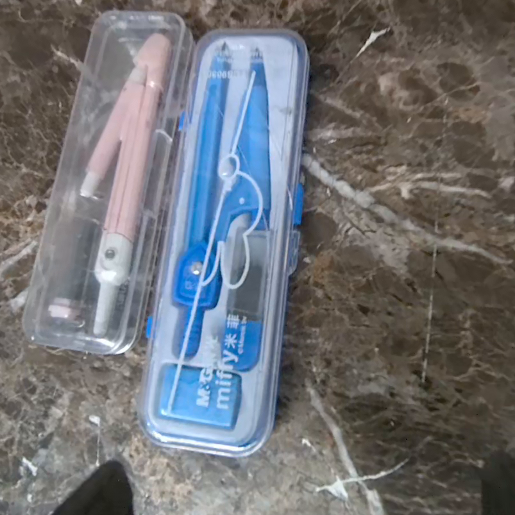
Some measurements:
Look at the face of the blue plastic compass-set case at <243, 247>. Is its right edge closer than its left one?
Yes
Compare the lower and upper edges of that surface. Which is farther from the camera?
Upper
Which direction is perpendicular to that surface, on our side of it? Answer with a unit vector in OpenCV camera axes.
(-0.27, -0.18, -0.94)
